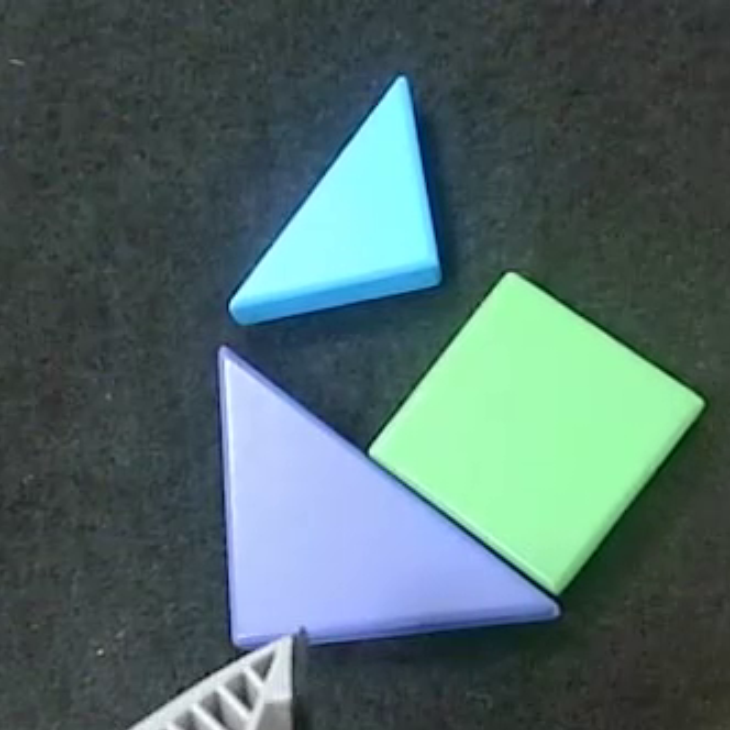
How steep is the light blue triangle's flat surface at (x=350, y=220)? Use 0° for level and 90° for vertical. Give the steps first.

Normal (right, down, forward): (-0.19, -0.36, -0.91)
Up: (-0.16, -0.37, -0.92)
Result: 2 degrees

